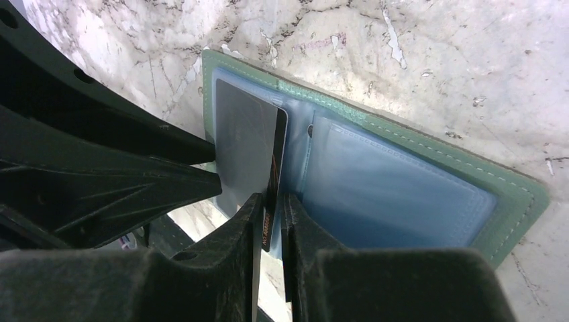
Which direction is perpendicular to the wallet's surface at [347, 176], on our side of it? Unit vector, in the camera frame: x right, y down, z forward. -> (-0.66, 0.23, -0.71)
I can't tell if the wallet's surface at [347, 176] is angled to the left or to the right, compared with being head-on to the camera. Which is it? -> To the left.
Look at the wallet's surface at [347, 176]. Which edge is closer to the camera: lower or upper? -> The upper edge.
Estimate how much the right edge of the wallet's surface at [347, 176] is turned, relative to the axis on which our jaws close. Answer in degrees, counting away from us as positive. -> -42
